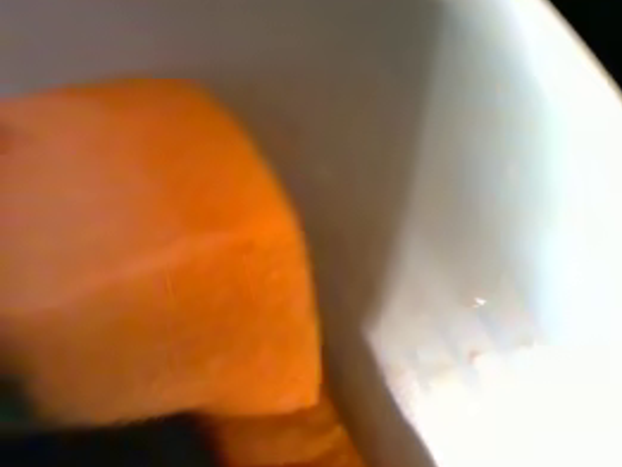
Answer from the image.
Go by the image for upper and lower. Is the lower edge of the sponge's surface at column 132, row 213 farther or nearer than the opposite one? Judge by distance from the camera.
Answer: nearer
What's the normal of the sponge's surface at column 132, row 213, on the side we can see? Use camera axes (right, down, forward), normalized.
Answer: [0.05, -0.24, -0.97]
